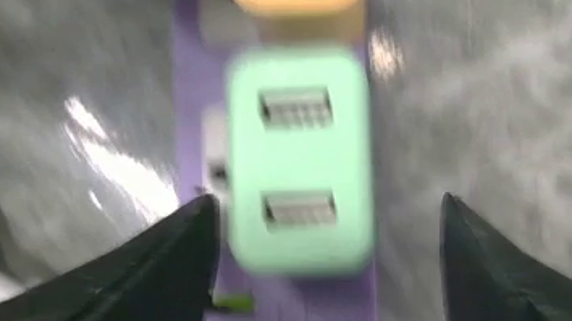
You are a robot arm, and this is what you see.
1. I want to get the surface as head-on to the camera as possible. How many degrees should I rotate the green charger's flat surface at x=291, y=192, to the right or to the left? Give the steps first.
Normal (right, down, forward): x=-0.19, y=-0.02, z=-0.98
Result: turn it 10° to the right
